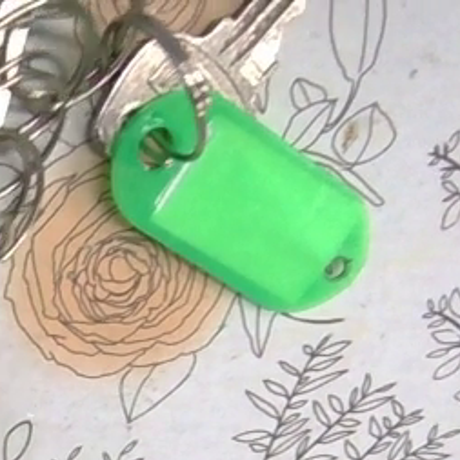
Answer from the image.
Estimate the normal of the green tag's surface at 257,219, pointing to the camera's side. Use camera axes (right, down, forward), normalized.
x=0.51, y=0.22, z=-0.83
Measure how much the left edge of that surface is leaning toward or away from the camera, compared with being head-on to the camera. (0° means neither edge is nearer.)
toward the camera by 33°
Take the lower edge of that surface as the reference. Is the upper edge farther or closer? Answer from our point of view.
closer
